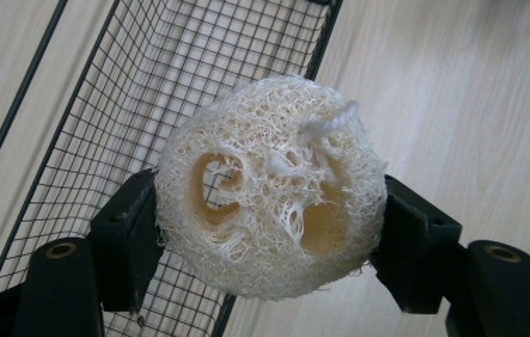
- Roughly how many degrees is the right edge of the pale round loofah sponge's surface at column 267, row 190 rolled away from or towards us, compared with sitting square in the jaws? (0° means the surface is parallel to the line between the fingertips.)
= 1° away
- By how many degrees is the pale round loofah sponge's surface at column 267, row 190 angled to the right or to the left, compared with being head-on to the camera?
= 8° right
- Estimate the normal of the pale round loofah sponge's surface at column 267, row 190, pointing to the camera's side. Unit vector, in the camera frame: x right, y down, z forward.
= x=0.13, y=0.05, z=-0.99
